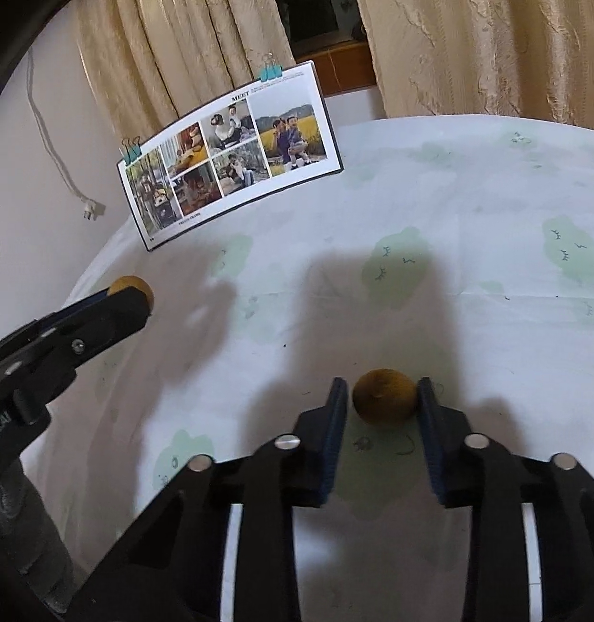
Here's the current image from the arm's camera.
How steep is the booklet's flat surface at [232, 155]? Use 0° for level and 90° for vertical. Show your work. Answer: Normal (right, down, forward): [-0.12, 0.51, -0.85]
Up: [-0.39, -0.62, -0.68]
Result: 72 degrees
